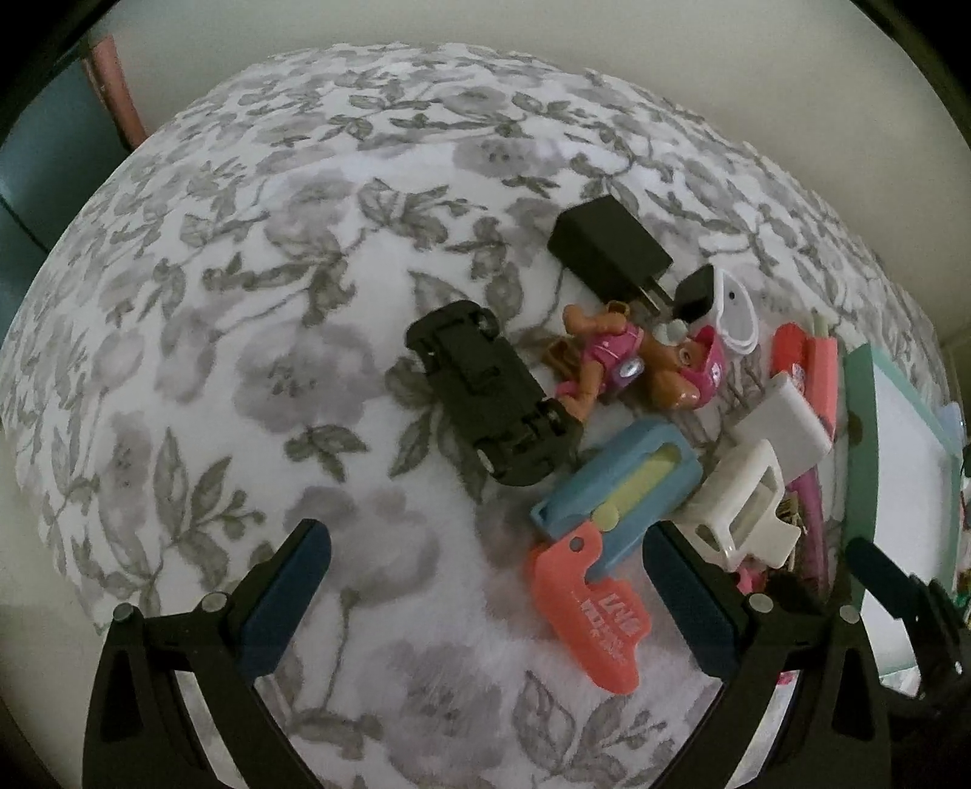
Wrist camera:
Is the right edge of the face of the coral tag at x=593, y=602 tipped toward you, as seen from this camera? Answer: no
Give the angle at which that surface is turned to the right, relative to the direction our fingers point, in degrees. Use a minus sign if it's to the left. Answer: 5
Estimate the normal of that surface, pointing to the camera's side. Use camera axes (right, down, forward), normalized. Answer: (0.09, -0.38, -0.92)
